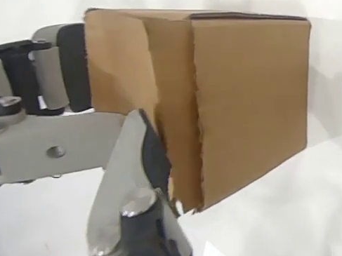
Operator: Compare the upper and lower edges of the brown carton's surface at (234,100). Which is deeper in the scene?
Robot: lower
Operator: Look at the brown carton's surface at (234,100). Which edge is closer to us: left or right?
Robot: left
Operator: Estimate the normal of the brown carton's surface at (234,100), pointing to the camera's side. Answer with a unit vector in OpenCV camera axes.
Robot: (0.58, 0.25, -0.78)
